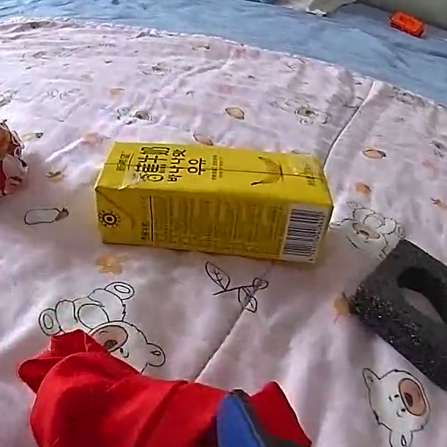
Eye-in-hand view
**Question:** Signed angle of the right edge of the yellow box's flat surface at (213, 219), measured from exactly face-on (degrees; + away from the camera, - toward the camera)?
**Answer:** -3

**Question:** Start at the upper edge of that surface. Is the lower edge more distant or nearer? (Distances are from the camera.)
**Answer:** more distant

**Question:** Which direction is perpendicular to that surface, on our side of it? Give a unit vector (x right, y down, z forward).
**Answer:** x=-0.03, y=0.56, z=-0.83

